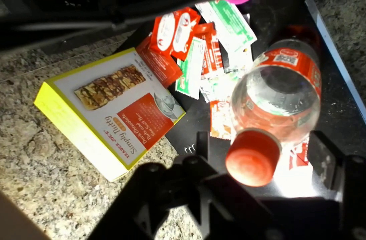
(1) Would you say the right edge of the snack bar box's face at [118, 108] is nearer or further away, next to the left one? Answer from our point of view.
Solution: Further away
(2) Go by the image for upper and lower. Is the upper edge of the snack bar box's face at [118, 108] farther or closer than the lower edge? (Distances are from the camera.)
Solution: Farther
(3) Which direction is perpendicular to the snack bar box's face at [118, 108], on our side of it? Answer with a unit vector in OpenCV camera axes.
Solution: (0.64, -0.42, -0.65)
